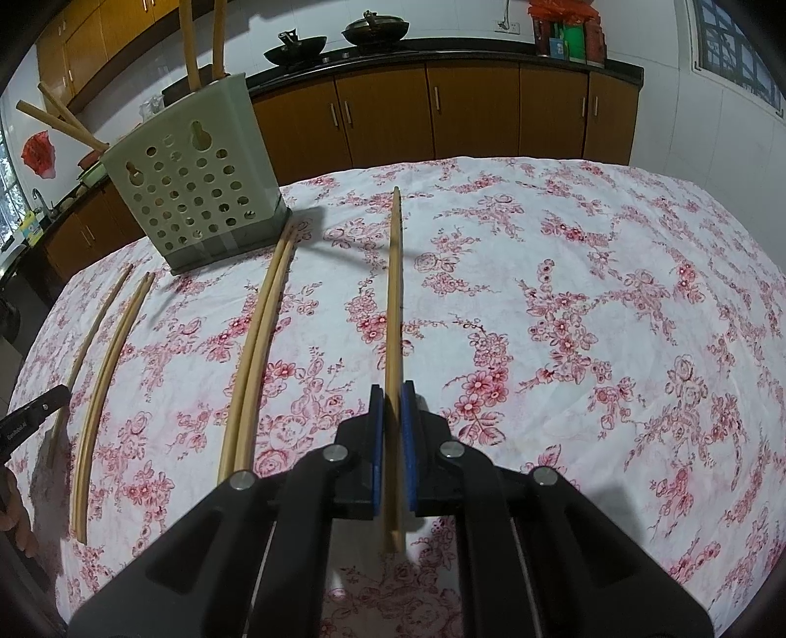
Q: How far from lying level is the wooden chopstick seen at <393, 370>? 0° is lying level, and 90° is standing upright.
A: 0 degrees.
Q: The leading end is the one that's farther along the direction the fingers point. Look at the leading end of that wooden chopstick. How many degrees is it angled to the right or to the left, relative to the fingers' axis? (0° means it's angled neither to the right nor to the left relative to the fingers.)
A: Right by 1 degree.
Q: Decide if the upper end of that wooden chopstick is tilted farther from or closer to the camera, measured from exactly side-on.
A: Farther.
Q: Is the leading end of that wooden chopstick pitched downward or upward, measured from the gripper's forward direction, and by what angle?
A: Up by 35 degrees.
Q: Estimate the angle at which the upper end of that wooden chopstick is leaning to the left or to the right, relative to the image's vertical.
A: Right by 1 degree.
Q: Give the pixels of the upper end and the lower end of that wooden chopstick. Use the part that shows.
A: <396, 186> and <389, 552>
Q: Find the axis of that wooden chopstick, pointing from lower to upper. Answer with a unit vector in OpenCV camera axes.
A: (0.02, -0.76, 0.65)
